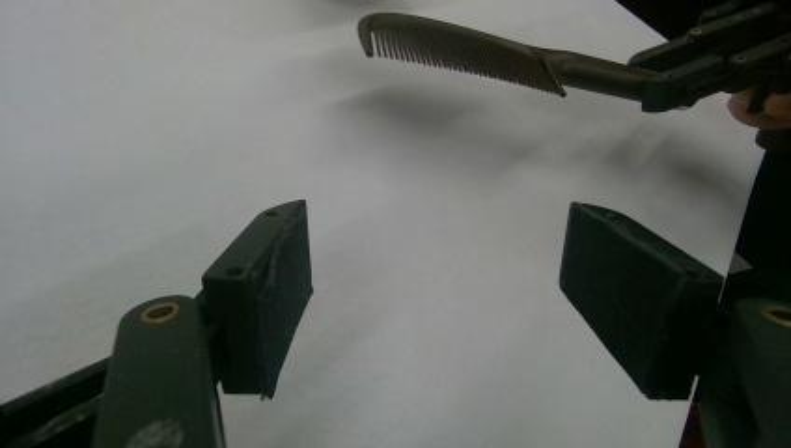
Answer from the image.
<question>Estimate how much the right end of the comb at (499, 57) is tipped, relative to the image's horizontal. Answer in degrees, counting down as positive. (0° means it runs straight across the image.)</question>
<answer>12</answer>
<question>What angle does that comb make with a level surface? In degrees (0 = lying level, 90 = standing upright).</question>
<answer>8°</answer>
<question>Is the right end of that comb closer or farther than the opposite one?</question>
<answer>Farther</answer>
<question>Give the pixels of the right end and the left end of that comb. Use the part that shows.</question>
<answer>(655, 89) and (358, 28)</answer>
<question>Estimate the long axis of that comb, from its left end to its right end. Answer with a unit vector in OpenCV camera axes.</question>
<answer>x=0.98, y=0.11, z=0.19</answer>
